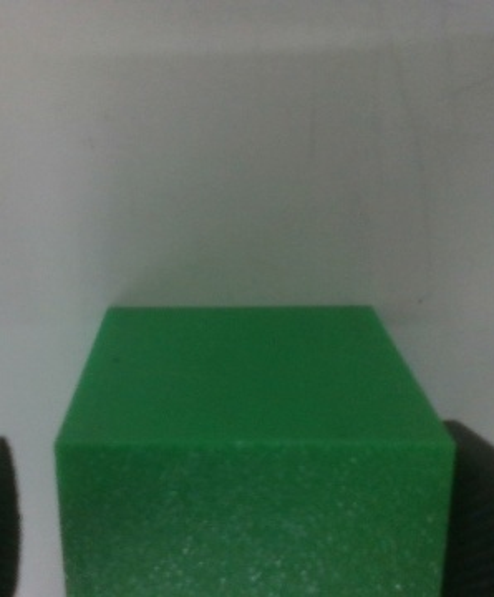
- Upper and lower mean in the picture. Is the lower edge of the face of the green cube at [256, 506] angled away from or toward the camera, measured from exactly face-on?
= away
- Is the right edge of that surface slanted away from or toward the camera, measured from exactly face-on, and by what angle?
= away by 6 degrees
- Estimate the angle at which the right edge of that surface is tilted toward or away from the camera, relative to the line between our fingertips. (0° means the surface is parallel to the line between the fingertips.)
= away by 1 degree
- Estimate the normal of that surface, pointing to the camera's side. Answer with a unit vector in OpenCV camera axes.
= x=0.08, y=0.29, z=-0.95
